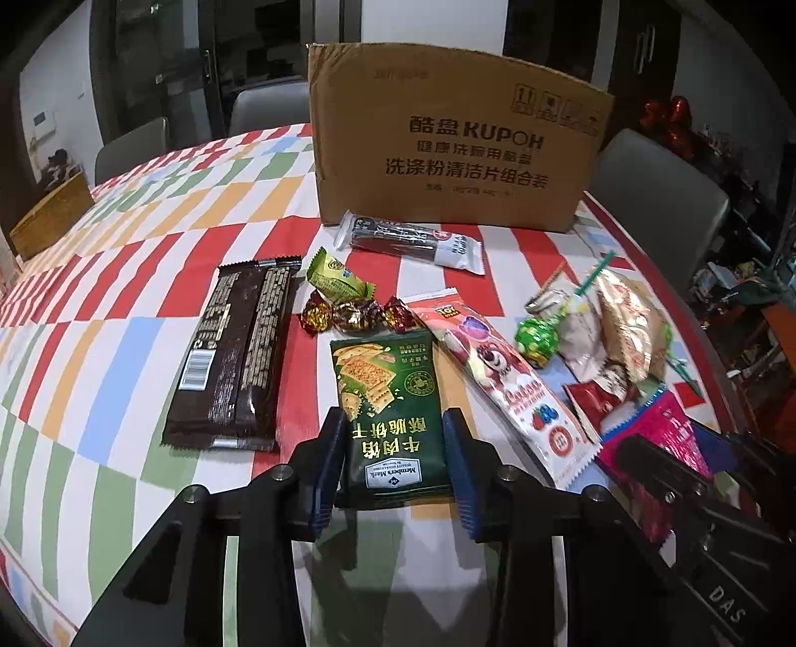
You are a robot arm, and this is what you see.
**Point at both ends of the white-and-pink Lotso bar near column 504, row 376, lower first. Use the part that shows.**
column 584, row 470 and column 418, row 285

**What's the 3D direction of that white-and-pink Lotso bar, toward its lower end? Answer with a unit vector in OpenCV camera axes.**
x=0.55, y=0.66, z=-0.52

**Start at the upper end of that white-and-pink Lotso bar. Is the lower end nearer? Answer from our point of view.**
Yes

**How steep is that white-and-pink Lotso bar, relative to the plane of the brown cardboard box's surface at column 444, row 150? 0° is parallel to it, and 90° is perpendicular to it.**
62 degrees

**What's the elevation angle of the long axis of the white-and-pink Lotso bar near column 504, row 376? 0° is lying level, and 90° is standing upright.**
1 degree

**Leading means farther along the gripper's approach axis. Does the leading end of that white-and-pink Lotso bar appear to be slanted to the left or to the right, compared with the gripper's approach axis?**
Left

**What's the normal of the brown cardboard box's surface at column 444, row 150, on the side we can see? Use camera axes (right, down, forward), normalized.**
x=0.09, y=0.79, z=-0.61

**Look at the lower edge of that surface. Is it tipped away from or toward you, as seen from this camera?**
Away

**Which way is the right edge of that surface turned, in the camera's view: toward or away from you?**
Away

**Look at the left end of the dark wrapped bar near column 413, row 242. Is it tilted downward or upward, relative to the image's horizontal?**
Up

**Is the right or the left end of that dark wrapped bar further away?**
Left

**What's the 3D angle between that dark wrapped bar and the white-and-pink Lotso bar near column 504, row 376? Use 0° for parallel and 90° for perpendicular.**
41 degrees

